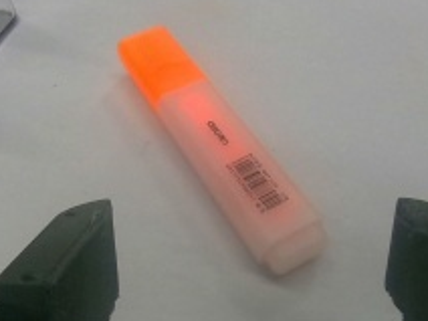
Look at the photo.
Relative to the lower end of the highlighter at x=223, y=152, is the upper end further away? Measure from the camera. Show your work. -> Ends: upper x=132, y=32; lower x=306, y=263
Axis, lower to upper (right, down, forward): (-0.49, -0.67, 0.56)
Result: Yes.
